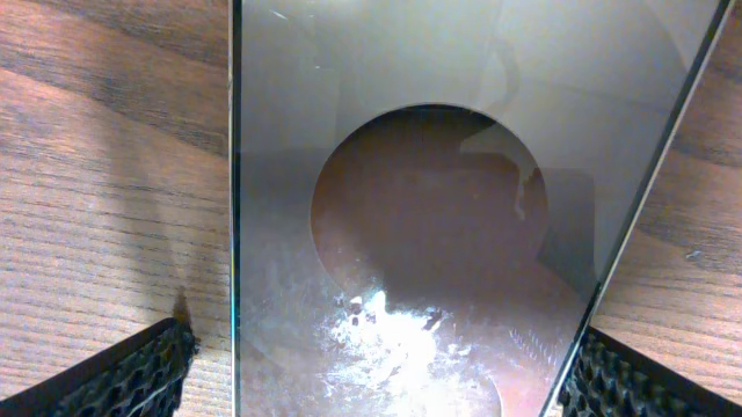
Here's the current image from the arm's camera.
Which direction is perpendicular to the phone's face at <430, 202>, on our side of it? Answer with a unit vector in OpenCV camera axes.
x=-0.02, y=0.37, z=-0.93
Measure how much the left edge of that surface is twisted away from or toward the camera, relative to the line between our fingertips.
1 degree away
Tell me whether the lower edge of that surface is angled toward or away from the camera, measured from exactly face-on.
away
